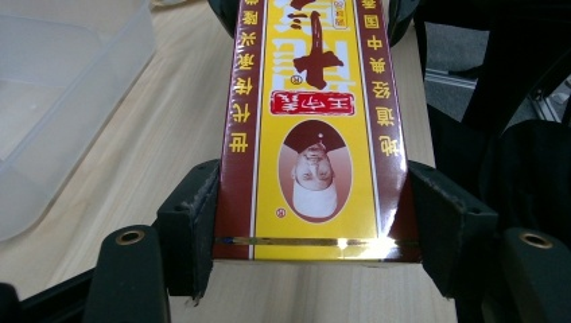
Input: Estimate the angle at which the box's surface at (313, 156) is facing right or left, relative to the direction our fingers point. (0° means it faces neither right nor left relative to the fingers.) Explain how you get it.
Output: Normal (right, down, forward): (-0.01, -0.27, -0.96)
Fingers: (0.00, -0.30, 0.95)
Result: 0°
